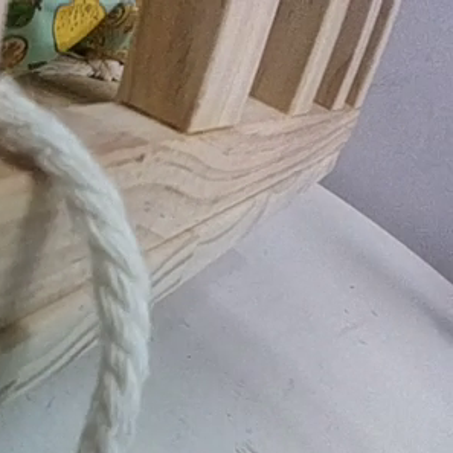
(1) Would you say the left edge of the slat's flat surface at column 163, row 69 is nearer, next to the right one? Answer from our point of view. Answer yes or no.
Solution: No.
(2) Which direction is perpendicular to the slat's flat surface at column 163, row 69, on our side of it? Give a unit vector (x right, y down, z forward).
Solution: x=-0.33, y=0.27, z=-0.90
